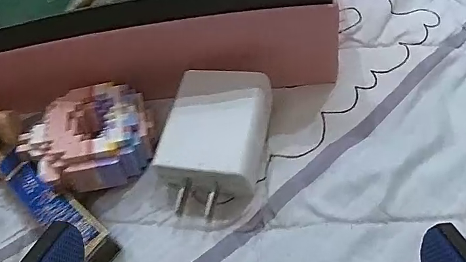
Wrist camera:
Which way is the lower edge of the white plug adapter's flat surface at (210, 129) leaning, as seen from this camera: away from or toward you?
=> toward
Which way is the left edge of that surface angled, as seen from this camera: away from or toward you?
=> away
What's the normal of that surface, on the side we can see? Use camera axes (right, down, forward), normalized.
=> x=-0.18, y=-0.55, z=-0.81
